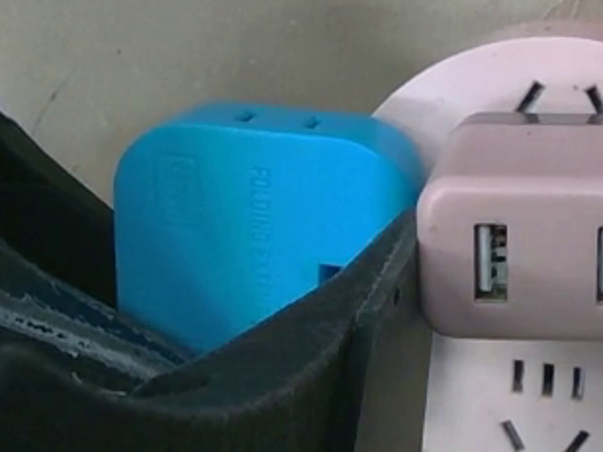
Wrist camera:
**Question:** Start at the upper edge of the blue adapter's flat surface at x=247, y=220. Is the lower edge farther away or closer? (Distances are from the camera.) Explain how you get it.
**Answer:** Normal (right, down, forward): (-0.32, 0.34, -0.88)
Result: Farther away.

